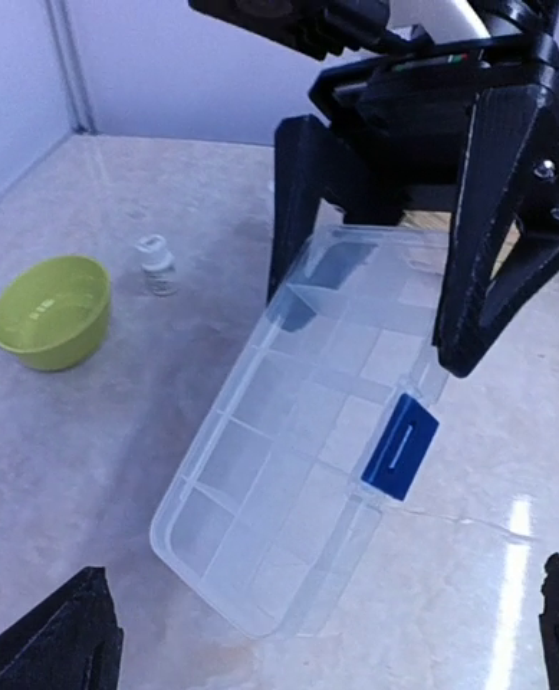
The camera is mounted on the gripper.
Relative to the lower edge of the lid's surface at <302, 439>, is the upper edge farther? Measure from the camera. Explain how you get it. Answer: Normal (right, down, forward): [-0.57, -0.50, -0.65]
Result: Yes.
